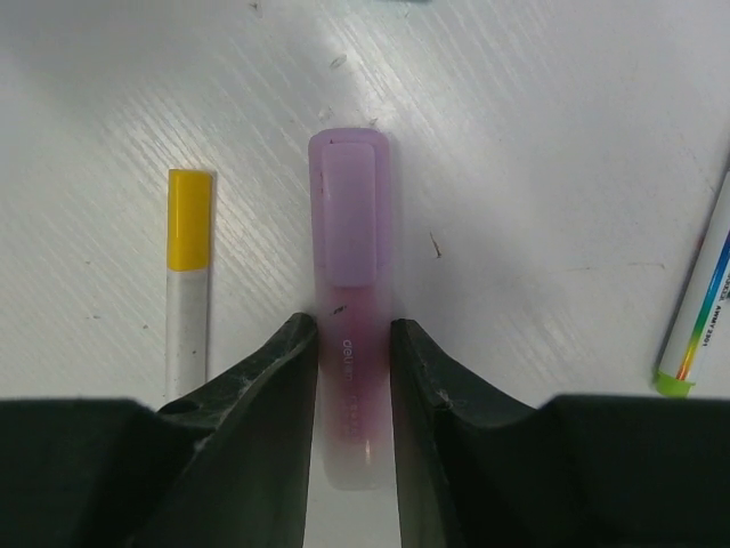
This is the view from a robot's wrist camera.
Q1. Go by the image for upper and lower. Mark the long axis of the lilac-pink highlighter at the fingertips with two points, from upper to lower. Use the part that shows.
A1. <353, 129> and <356, 488>

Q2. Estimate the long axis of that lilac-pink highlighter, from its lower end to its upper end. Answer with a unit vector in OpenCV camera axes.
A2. [0.00, -0.97, -0.26]

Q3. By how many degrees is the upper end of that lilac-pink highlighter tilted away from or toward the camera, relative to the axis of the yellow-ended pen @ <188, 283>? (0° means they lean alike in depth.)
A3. Away by 3 degrees

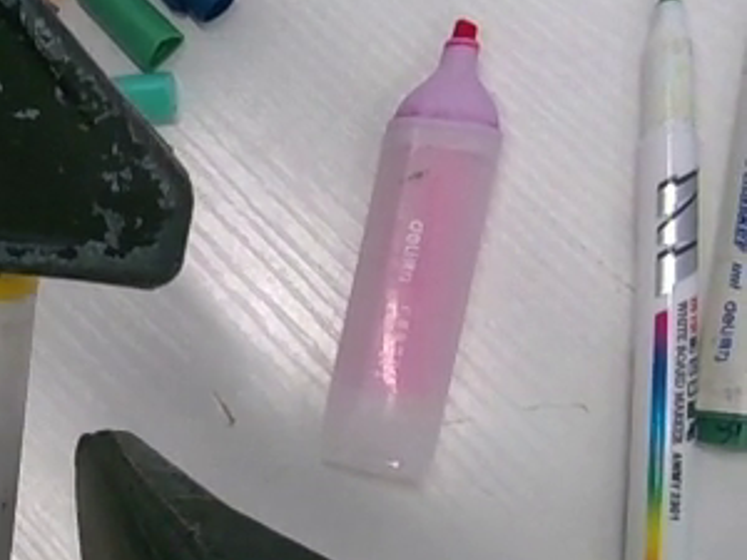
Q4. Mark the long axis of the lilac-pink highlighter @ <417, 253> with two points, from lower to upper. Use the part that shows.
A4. <369, 471> and <467, 21>

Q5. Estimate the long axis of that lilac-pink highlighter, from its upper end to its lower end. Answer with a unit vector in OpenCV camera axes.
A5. [-0.19, 0.97, -0.17]

